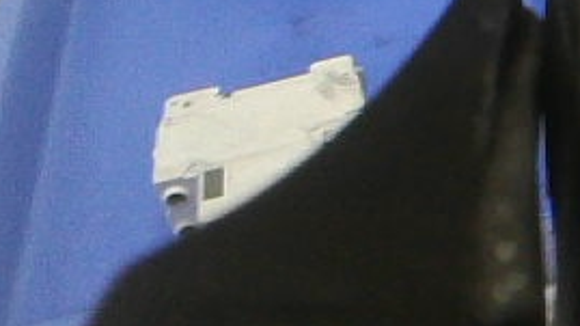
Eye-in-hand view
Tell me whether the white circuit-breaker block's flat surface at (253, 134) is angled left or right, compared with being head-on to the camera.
left
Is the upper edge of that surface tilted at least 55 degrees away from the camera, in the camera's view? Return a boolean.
false
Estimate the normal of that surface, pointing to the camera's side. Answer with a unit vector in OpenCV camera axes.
(-0.21, -0.66, -0.72)
